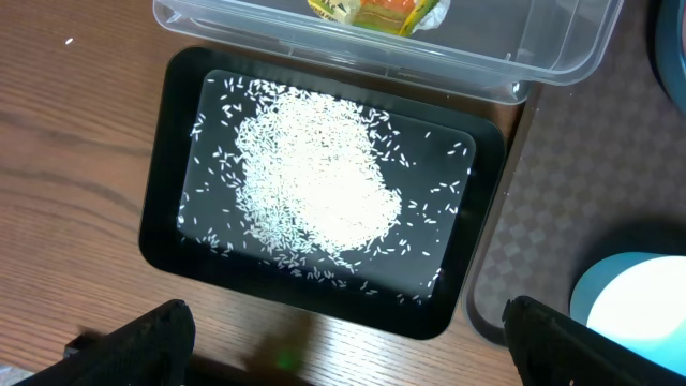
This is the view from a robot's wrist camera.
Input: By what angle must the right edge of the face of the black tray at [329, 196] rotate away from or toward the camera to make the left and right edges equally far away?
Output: Turn it away from the camera by 6°.
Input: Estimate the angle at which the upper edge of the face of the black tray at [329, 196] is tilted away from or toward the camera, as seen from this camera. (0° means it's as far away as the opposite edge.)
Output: Toward by 9°.
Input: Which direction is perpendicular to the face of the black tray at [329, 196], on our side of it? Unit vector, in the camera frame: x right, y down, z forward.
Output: x=-0.07, y=0.14, z=-0.99
